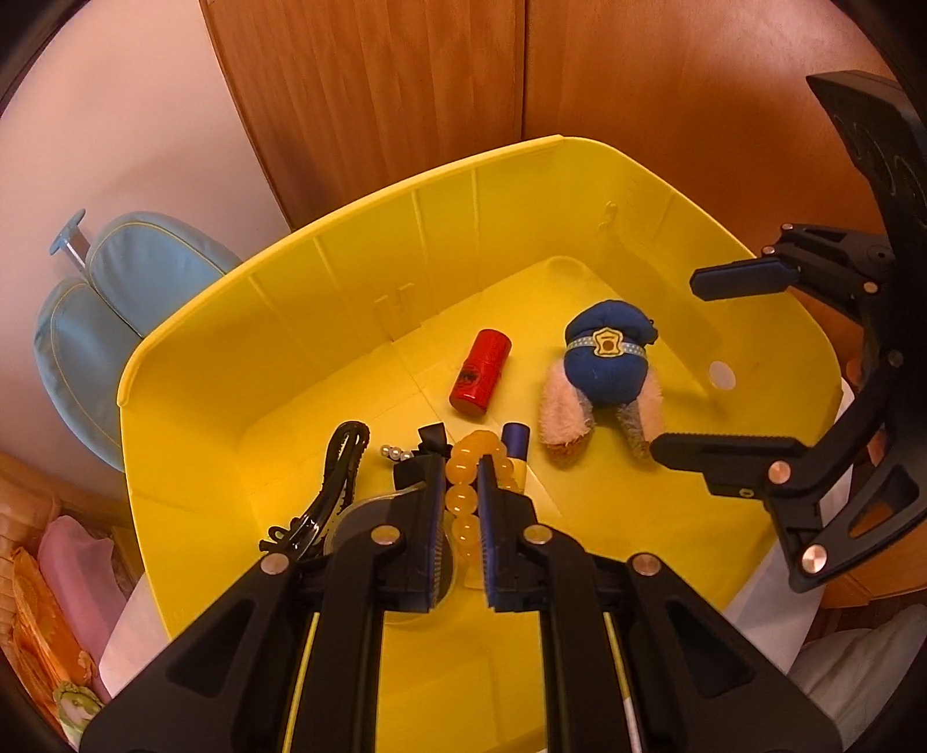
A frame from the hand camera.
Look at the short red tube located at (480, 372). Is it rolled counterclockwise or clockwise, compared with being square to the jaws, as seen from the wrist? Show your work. Ends: upper (497, 330); lower (463, 414)
Axis, lower to upper (right, down, forward): [0.36, -0.83, 0.43]
Fingers: [-0.02, -0.25, 0.97]
Result: clockwise
